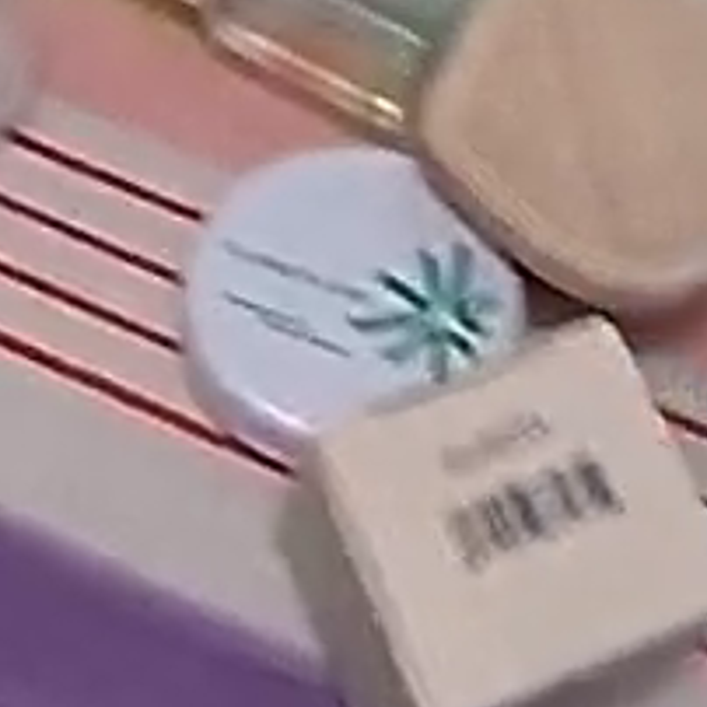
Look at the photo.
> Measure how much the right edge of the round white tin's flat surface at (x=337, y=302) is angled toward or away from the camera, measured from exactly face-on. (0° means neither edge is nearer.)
away from the camera by 6 degrees
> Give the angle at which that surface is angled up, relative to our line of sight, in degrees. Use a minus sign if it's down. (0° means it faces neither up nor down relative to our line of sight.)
27
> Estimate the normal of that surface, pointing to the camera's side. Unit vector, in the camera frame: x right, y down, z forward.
[0.10, -0.43, -0.90]
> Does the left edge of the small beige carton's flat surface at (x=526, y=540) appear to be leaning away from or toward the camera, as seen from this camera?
toward the camera
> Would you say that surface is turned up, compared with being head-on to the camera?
yes
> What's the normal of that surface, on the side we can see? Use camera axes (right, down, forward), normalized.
[0.14, -0.38, -0.92]
